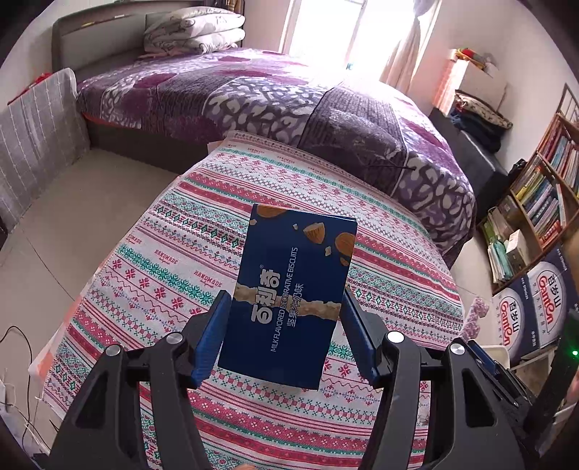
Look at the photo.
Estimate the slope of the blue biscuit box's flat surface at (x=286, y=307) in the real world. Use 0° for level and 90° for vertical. 30 degrees
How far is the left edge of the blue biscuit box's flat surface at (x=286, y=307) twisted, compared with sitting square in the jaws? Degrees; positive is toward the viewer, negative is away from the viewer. -3
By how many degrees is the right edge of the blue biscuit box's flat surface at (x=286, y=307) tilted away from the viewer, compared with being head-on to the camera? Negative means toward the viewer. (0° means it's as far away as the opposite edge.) -2
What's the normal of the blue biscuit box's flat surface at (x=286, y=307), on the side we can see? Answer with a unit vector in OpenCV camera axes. [-0.02, -0.17, -0.99]
